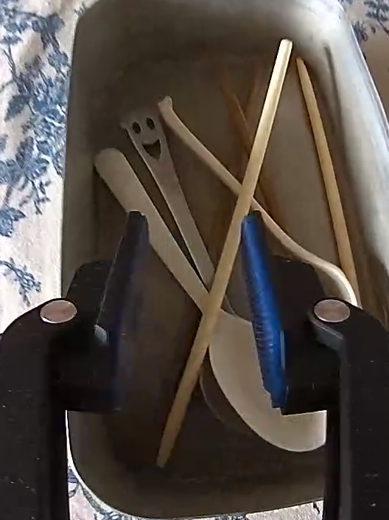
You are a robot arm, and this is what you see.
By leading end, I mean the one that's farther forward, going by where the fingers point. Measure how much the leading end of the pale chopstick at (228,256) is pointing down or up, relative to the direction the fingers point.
up by 47 degrees

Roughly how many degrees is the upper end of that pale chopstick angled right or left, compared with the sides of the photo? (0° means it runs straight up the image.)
right by 17 degrees

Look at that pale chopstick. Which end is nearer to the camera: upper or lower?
the lower end

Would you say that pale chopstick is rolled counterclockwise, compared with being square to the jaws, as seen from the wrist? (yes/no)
no

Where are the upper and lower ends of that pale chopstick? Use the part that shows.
(287,39) and (158,466)

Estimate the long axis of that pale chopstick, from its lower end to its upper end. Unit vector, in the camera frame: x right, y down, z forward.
[0.30, -0.94, 0.16]

